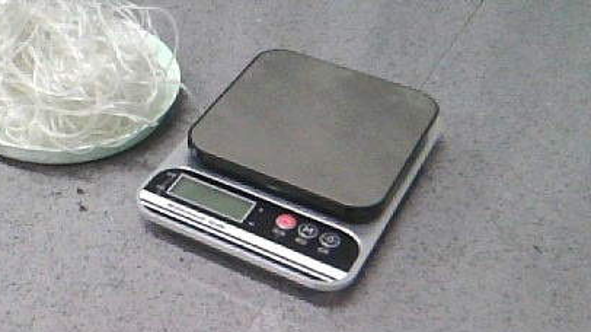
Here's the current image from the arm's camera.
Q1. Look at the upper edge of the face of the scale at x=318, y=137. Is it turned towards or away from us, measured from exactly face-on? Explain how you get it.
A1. Normal (right, down, forward): (0.17, -0.77, -0.62)
Result: Away

